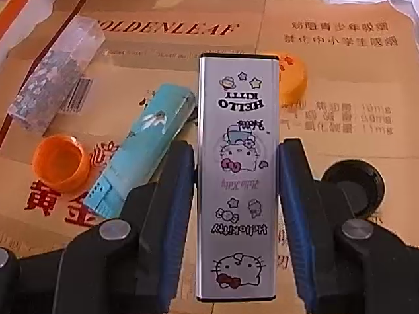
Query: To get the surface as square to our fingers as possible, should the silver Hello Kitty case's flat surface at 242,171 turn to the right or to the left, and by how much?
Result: turn it 5 deg to the left
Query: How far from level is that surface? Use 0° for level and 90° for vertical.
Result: 30 deg
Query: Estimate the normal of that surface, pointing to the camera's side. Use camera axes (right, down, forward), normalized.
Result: (0.01, -0.03, -1.00)
